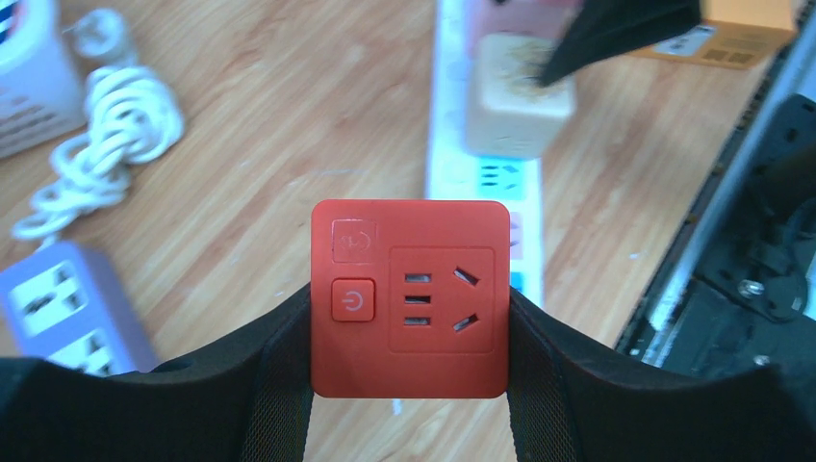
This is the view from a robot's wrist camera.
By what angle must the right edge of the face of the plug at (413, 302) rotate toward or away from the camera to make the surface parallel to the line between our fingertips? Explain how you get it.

Normal (right, down, forward): (0.01, -0.04, -1.00)
Line between the fingertips: (1.00, 0.02, -0.03)
Result: Turn it toward the camera by 2 degrees.

